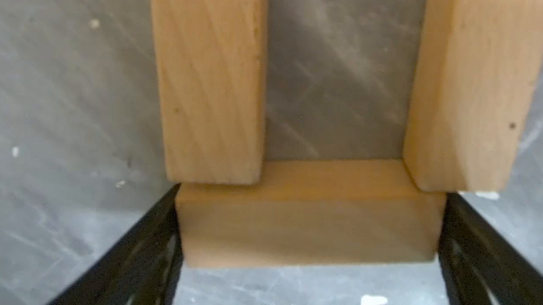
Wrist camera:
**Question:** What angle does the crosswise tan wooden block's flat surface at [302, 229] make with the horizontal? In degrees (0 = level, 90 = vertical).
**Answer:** 2°

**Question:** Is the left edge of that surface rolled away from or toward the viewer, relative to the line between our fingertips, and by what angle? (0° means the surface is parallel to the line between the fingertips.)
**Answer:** Toward by 1°

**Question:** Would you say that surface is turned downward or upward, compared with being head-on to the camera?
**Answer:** Down

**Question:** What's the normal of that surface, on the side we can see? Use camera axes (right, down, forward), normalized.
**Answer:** [-0.08, 0.58, -0.81]

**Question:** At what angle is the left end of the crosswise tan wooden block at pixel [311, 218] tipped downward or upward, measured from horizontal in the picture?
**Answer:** Down by 4°

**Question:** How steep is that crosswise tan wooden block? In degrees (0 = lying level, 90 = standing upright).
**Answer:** 2°

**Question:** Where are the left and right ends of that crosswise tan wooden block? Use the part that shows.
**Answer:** [171, 229] and [448, 208]

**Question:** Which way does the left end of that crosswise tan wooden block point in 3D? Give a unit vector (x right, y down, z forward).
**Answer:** [-1.00, 0.04, 0.09]

